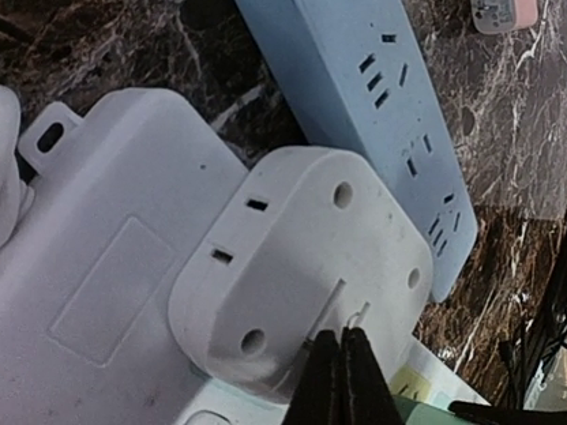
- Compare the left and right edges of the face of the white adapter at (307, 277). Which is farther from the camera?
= Right
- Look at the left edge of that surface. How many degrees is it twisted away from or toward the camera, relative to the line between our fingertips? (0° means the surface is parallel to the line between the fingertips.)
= Toward by 45 deg
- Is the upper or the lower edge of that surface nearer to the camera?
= Upper
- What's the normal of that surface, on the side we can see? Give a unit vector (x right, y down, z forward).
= x=0.63, y=0.17, z=-0.76
